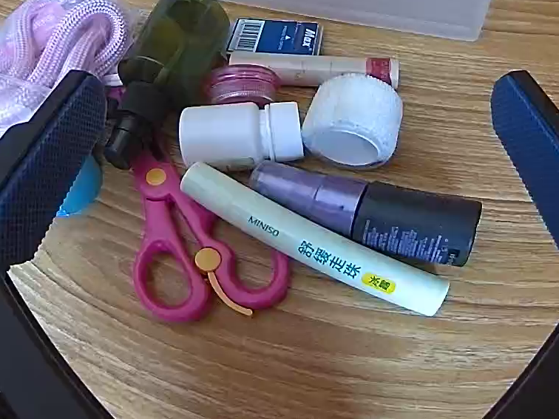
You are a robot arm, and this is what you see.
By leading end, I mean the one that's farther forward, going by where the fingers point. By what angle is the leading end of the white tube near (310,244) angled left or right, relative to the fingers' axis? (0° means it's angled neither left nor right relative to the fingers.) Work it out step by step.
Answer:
Ends: left (184,173); right (443,300)
Axis, right to left (right, down, forward): x=-0.85, y=-0.48, z=0.22
Fingers: x=0.03, y=-0.74, z=0.67
Result: Left by 61 deg.
